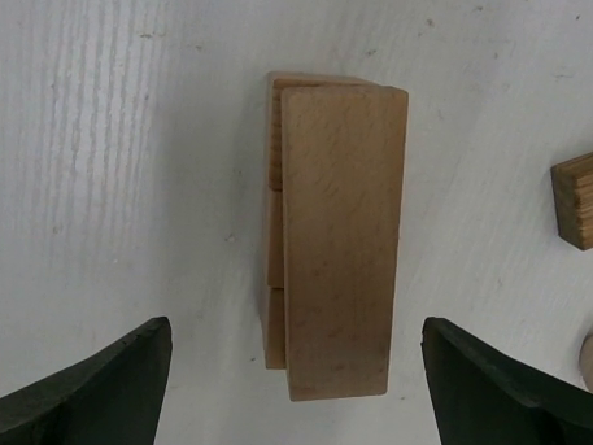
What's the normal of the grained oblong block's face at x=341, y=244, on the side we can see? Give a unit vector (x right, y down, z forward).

[0.10, 0.30, -0.95]

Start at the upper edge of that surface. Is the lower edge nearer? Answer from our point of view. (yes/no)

No

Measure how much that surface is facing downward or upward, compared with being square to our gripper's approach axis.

29 degrees upward

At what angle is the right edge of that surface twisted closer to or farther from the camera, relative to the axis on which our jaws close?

7 degrees farther from the camera

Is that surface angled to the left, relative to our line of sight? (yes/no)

No

